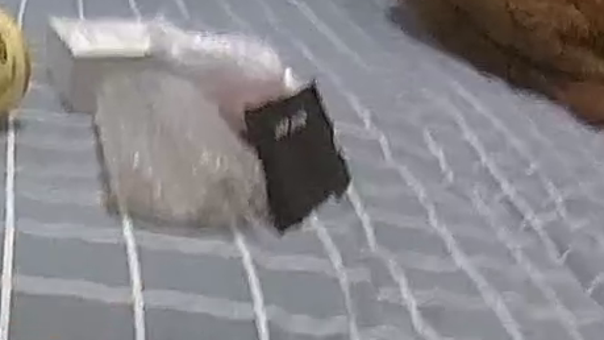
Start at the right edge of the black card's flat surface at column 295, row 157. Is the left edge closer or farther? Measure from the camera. Closer.
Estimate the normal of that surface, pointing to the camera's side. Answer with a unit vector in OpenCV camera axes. (0.87, -0.32, -0.38)
